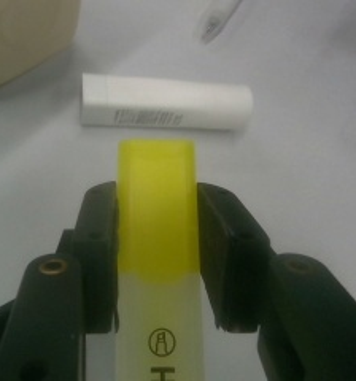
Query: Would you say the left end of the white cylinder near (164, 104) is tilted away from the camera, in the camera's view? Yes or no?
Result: no
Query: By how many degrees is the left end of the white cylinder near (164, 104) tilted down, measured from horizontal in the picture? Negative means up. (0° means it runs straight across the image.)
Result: -5
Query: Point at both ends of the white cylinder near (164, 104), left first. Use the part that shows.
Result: (80, 97) and (252, 112)
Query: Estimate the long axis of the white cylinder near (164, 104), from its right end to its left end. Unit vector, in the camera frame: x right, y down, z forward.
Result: [-0.94, -0.03, -0.33]
